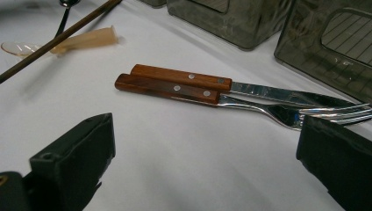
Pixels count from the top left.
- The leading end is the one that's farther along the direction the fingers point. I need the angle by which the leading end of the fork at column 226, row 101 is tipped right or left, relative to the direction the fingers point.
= left by 75 deg
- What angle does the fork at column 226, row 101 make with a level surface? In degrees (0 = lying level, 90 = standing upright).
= 3 deg
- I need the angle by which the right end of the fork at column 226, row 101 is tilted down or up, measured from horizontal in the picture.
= down by 11 deg
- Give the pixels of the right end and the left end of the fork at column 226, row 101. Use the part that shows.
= column 368, row 129 and column 115, row 79
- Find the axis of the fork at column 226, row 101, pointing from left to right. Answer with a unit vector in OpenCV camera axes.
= (0.96, 0.20, -0.20)
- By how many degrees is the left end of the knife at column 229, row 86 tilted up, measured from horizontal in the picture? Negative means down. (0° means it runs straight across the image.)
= 10
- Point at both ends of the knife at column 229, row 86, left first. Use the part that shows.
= column 131, row 68 and column 352, row 107
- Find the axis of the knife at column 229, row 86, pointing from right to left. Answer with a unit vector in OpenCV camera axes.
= (-0.96, -0.19, 0.18)
